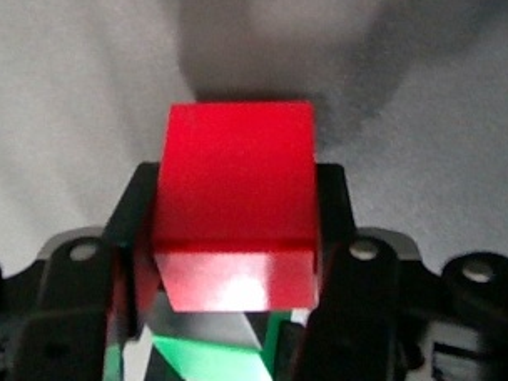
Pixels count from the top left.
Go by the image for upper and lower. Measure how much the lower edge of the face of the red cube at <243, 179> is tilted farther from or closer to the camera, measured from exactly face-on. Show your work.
Normal (right, down, forward): [-0.06, -0.53, -0.85]
Result: 33° closer to the camera

